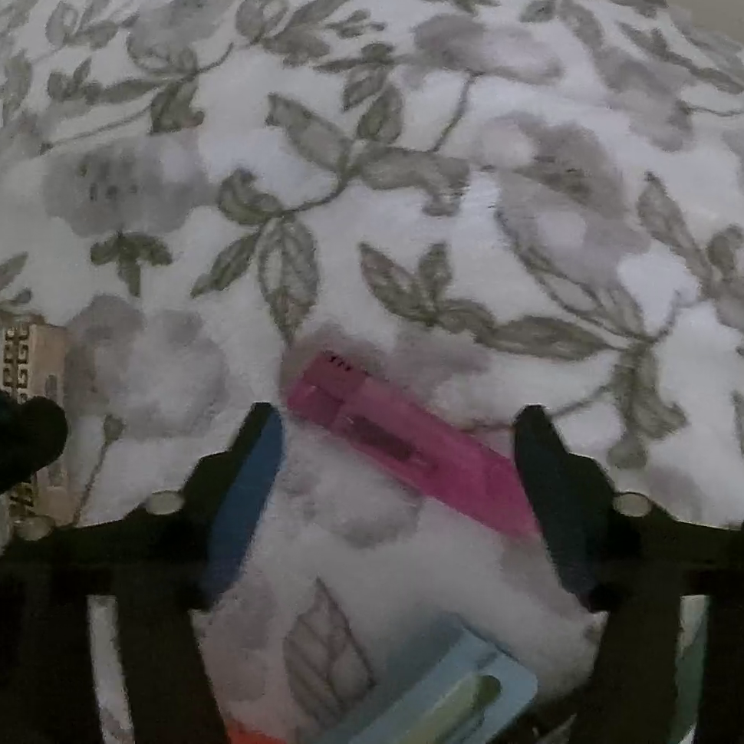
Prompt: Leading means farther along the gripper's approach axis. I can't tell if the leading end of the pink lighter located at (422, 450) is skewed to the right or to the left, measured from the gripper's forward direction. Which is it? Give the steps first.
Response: Ends: left (303, 370); right (544, 523)
Axis, right to left (right, down, forward): (-0.83, -0.56, 0.09)
Fingers: (0.04, -0.42, 0.90)
Result: Left

